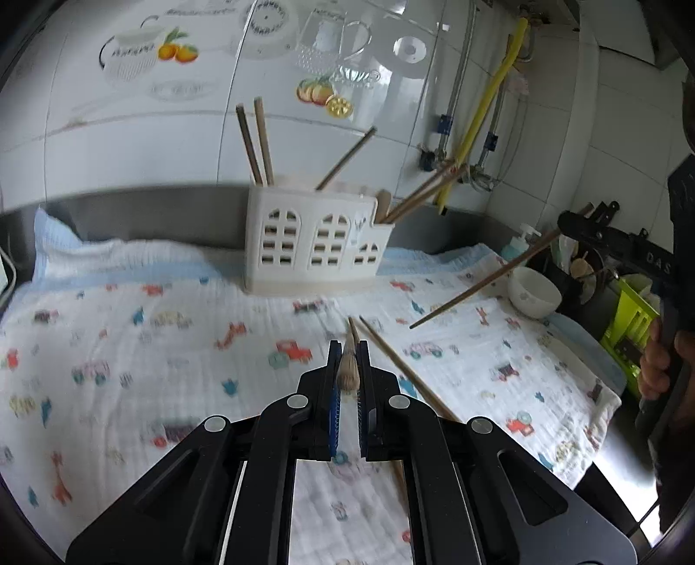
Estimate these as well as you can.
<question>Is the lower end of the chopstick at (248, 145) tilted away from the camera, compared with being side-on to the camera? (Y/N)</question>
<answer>Y</answer>
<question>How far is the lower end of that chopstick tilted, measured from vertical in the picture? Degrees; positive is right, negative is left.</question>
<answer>15</answer>
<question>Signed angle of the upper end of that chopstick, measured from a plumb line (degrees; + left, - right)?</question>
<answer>21</answer>
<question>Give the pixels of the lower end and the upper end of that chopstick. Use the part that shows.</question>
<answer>(260, 186) and (238, 103)</answer>
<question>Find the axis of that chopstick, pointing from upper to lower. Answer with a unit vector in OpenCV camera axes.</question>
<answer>x=0.01, y=0.52, z=0.86</answer>
